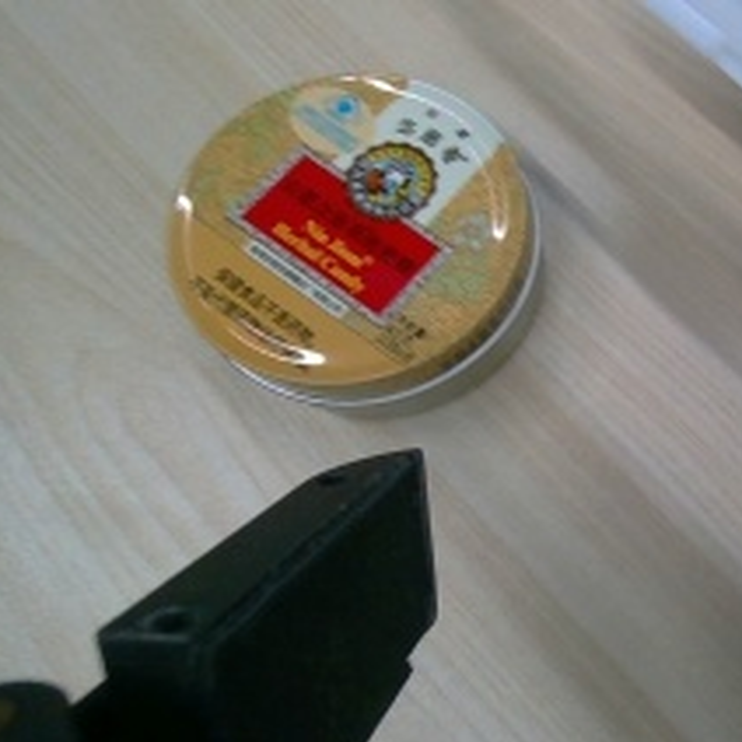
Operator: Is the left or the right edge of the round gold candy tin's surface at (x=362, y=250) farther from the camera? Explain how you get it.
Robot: Normal (right, down, forward): (-0.33, -0.33, -0.88)
Result: the left edge
